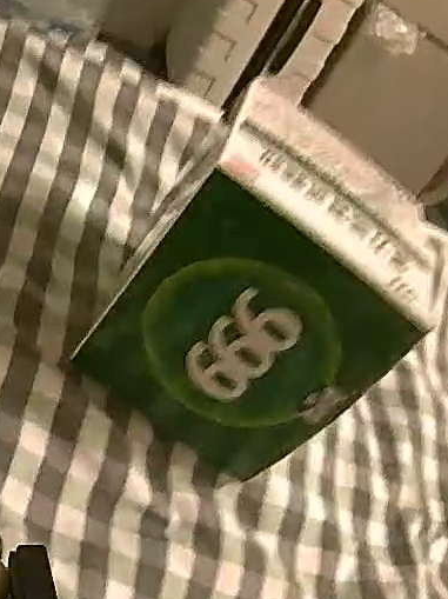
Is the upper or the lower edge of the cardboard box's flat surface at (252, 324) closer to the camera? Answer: The upper edge
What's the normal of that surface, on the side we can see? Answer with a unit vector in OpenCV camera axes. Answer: [-0.14, 0.51, -0.85]
